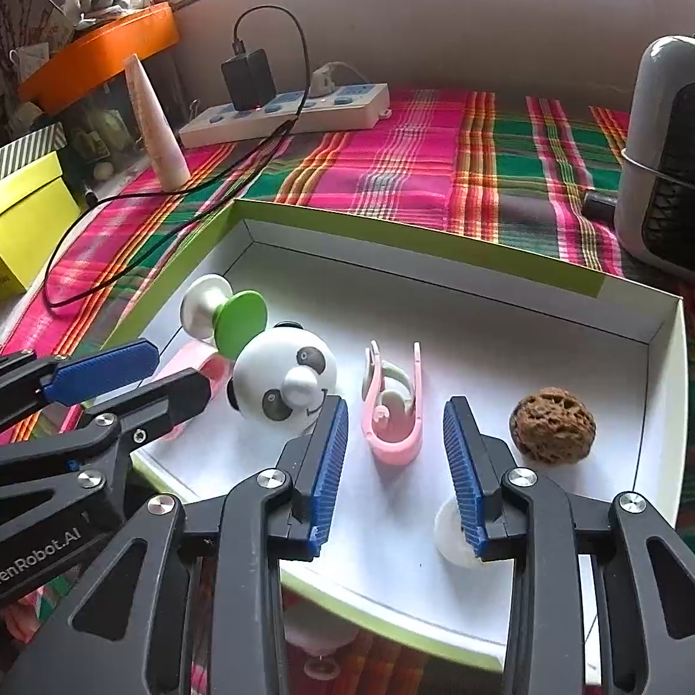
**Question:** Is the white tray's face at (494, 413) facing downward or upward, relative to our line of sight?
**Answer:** up

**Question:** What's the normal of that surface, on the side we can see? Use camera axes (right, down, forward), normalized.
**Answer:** (-0.21, -0.53, -0.82)

